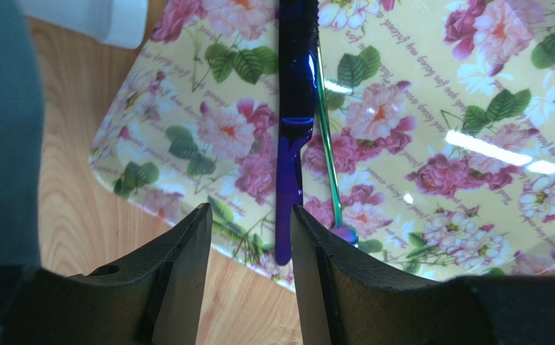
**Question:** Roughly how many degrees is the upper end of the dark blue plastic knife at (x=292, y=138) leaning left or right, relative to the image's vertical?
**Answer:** 5° right

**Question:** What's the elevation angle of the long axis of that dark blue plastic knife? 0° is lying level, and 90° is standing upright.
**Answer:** 0°

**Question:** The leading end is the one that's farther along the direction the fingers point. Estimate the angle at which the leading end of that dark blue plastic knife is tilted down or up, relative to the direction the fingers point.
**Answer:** 72° up

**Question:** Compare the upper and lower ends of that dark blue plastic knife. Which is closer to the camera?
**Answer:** the upper end

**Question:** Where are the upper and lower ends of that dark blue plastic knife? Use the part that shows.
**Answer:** (x=305, y=0) and (x=280, y=264)

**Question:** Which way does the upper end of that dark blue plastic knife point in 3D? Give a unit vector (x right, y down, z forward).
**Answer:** x=0.06, y=-0.85, z=-0.52

